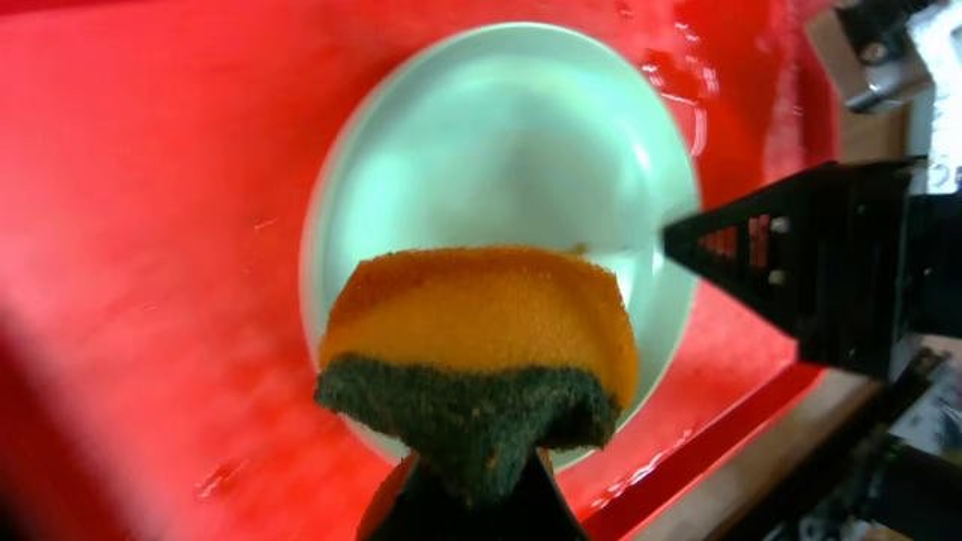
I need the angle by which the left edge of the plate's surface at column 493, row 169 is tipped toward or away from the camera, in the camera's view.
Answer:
toward by 29 degrees
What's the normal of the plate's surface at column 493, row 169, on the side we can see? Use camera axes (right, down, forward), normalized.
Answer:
[0.47, 0.16, -0.87]
